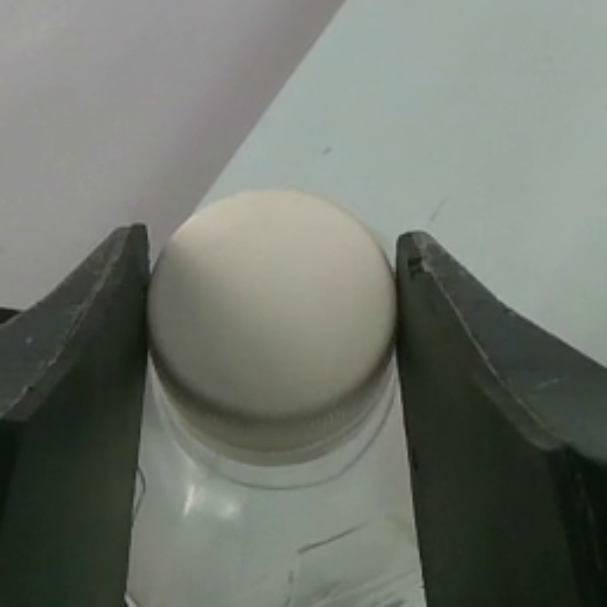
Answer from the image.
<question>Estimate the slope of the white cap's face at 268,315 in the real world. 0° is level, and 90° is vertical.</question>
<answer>39 degrees</answer>
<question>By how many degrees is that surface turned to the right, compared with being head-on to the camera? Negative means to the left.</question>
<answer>1</answer>
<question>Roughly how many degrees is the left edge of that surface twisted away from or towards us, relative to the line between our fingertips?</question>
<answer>towards us by 3 degrees</answer>
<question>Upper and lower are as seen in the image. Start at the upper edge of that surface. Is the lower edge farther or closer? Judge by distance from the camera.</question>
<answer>closer</answer>
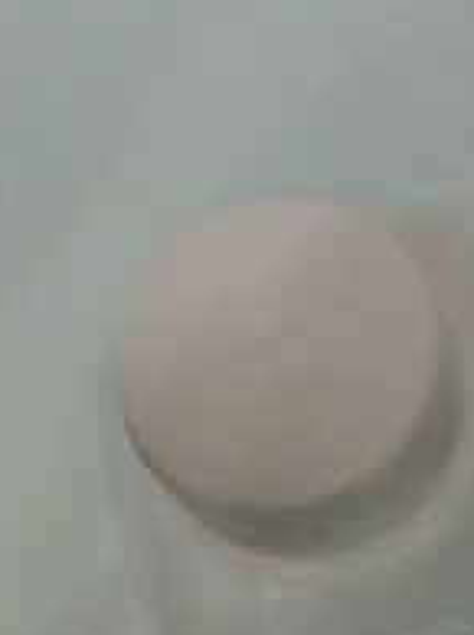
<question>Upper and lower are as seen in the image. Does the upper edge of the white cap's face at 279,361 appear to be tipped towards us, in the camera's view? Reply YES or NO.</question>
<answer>NO</answer>
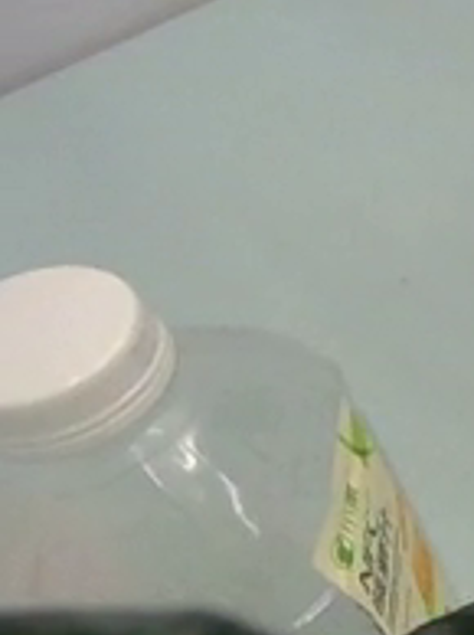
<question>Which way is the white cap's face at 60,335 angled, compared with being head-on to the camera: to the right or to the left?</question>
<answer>to the left</answer>
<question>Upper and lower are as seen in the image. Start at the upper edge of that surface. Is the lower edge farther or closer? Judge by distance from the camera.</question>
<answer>closer</answer>
